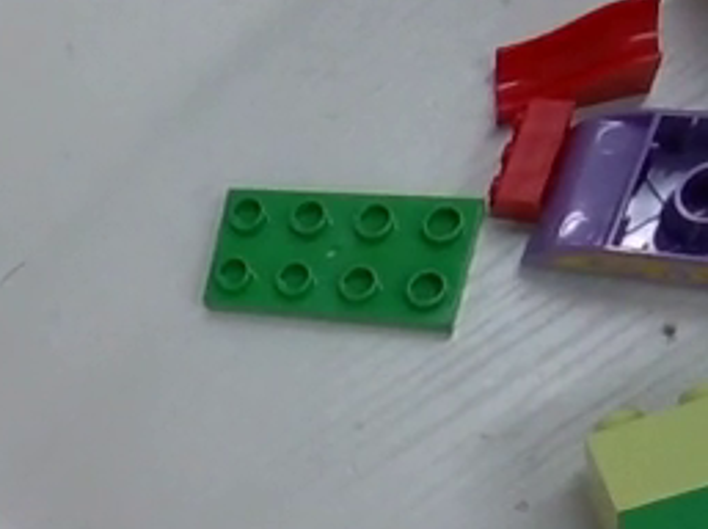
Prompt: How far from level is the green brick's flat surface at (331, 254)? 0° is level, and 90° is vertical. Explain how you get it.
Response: Normal (right, down, forward): [-0.10, -0.28, -0.95]
Up: [-0.09, -0.28, -0.96]
Result: 1°.

